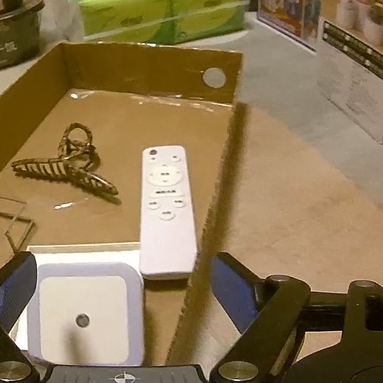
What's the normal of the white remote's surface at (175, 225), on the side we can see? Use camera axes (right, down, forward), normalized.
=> [-0.03, -0.76, -0.65]
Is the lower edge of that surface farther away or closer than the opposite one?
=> closer
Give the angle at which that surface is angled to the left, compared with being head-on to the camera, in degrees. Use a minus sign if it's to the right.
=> 4
